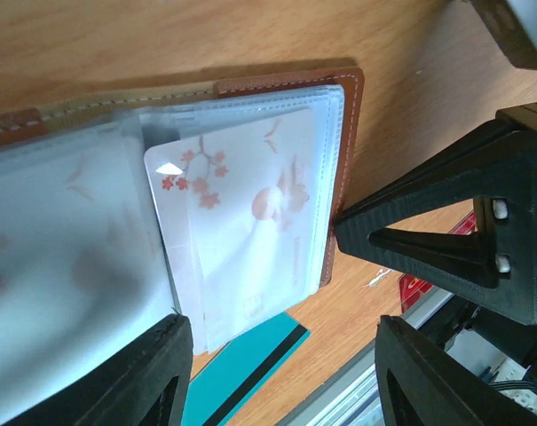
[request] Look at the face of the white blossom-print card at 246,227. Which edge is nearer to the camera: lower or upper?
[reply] The upper edge.
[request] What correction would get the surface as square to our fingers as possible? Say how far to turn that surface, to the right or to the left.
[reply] Turn it 37 deg to the left.
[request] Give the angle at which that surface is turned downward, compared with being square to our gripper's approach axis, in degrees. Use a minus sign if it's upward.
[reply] 7
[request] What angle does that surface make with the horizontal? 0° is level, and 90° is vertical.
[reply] 2 deg.
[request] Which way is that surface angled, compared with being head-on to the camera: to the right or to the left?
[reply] To the right.
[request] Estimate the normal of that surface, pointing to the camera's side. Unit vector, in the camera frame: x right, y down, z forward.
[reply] [0.56, 0.45, -0.70]
